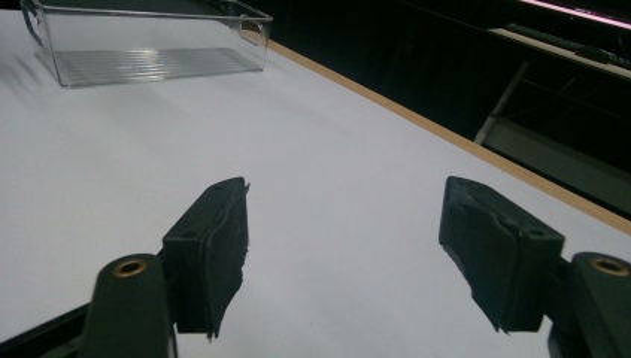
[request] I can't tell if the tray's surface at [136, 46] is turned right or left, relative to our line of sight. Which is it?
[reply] right
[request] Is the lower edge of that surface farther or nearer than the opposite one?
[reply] farther
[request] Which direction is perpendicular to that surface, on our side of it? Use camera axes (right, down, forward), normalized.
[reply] x=0.64, y=0.68, z=-0.35
